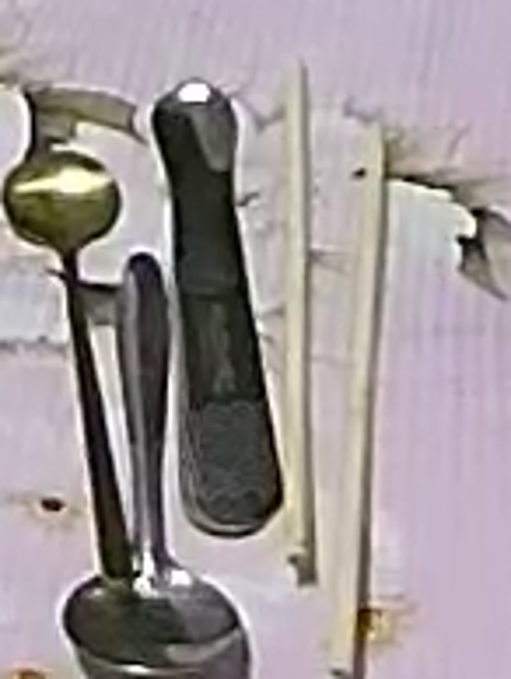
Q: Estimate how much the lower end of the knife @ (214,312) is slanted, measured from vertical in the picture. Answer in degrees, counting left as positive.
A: -6
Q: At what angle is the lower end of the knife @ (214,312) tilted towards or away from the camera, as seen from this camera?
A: towards by 50°
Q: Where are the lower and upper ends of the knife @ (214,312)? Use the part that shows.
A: (238,537) and (192,85)
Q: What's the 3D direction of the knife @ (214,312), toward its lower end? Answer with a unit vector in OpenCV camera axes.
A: x=0.08, y=0.66, z=-0.75
